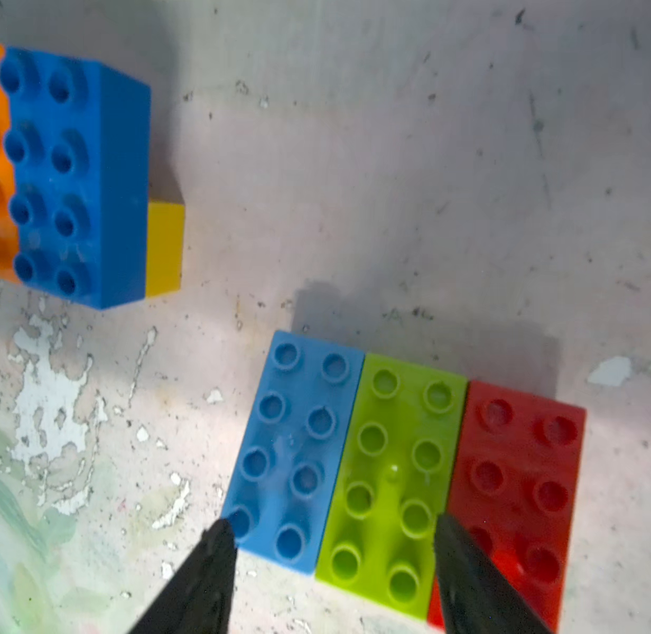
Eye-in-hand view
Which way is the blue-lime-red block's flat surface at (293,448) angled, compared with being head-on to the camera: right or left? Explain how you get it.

Normal (right, down, forward): x=-0.18, y=-0.24, z=-0.95
Result: Left.

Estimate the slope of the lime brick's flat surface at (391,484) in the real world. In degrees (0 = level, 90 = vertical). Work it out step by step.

Normal (right, down, forward): x=-0.17, y=-0.21, z=-0.96
Up: x=-0.27, y=0.22, z=-0.94
Result: 26°.

